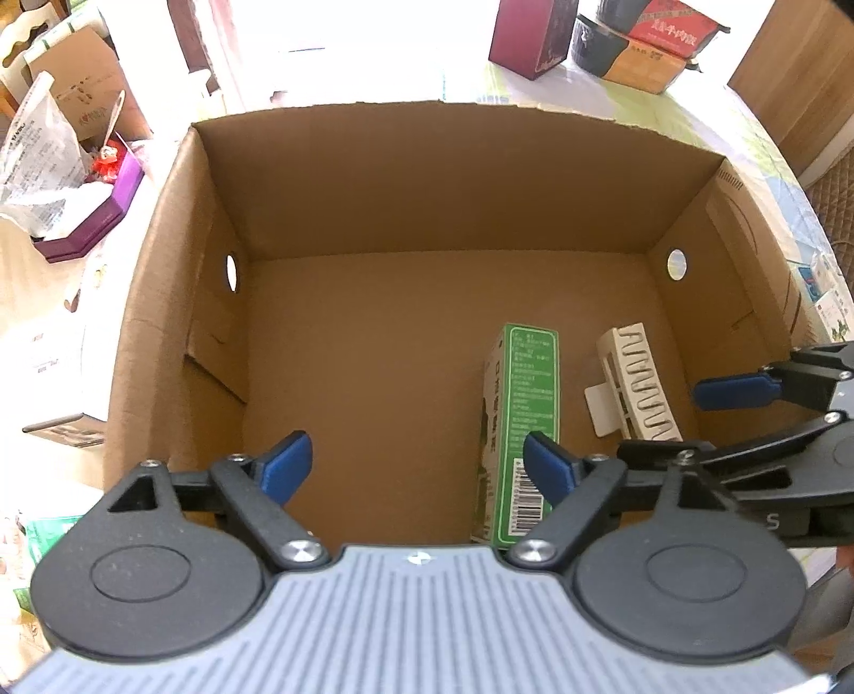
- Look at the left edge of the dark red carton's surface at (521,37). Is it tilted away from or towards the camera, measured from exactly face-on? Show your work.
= Normal (right, down, forward): [-0.61, 0.73, -0.30]
Result: Away
